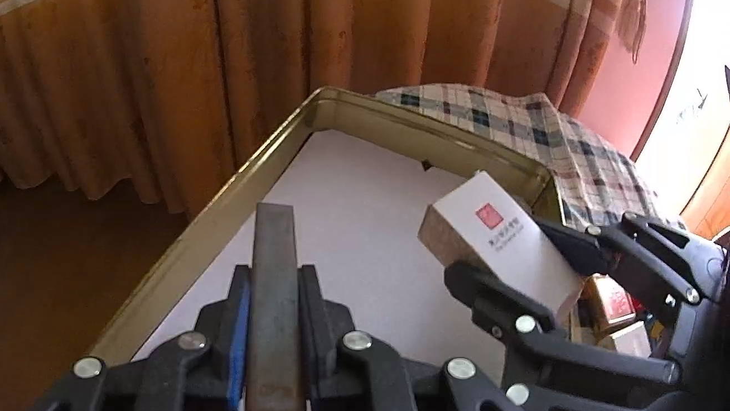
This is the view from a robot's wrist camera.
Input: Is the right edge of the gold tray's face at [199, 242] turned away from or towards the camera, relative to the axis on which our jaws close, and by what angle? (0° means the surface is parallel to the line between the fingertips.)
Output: away from the camera by 61 deg
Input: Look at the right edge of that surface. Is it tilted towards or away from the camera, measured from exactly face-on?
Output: away from the camera
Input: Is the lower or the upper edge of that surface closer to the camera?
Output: the upper edge
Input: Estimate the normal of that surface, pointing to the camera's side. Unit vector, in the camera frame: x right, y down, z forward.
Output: x=0.93, y=0.35, z=-0.08
